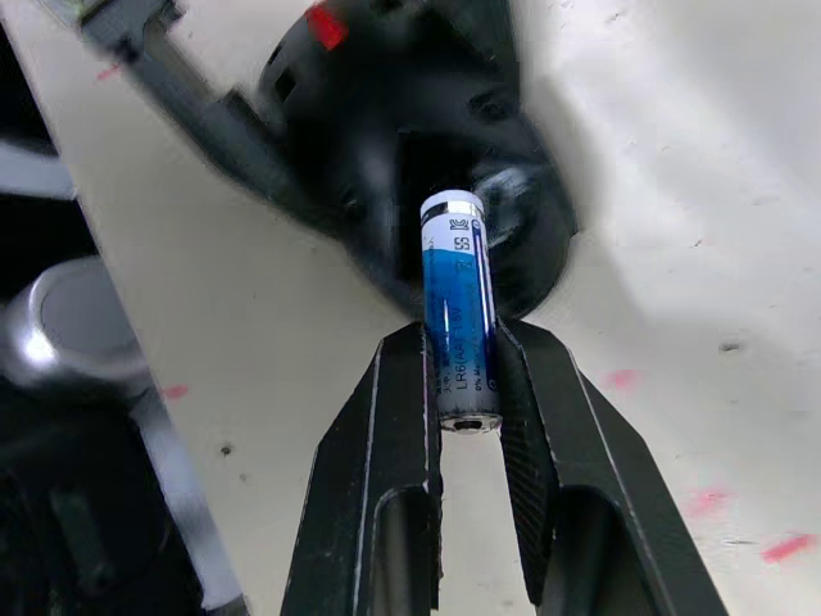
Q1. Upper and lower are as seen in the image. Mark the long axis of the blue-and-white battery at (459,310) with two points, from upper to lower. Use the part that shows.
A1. (448,190) and (470,431)

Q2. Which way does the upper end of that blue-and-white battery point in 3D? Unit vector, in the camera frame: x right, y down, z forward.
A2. x=-0.02, y=-0.83, z=0.56

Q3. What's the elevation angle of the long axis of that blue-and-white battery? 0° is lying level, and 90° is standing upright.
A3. 27 degrees

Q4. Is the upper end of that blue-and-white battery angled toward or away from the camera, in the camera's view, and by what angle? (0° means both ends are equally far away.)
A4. 36 degrees away

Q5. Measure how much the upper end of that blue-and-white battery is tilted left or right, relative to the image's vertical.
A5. 5 degrees left

